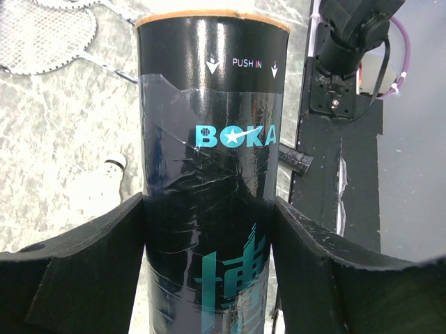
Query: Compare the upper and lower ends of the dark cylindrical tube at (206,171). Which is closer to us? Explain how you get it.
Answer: Ends: lower (204,333); upper (209,9)
Axis, upper to lower (right, down, forward): x=-0.03, y=0.97, z=0.24
Result: Upper.
